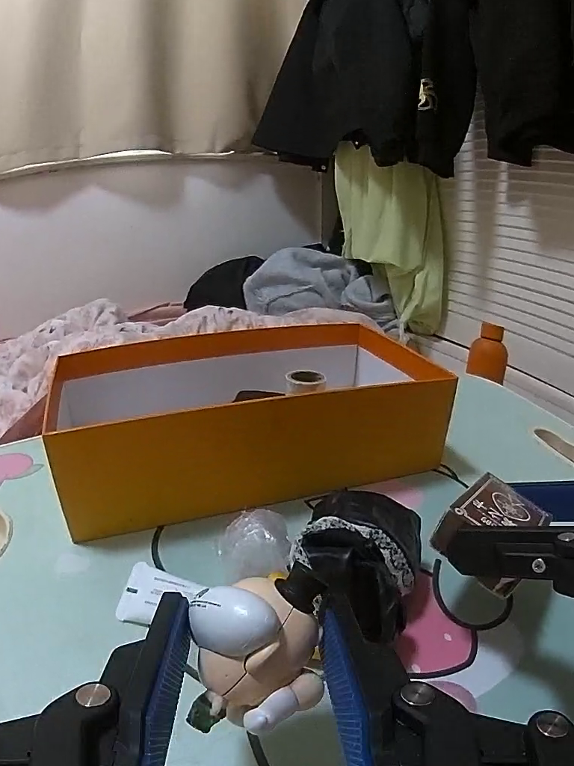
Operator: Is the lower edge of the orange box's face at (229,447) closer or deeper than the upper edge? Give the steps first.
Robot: Normal (right, down, forward): (0.37, 0.39, -0.84)
Result: Deeper
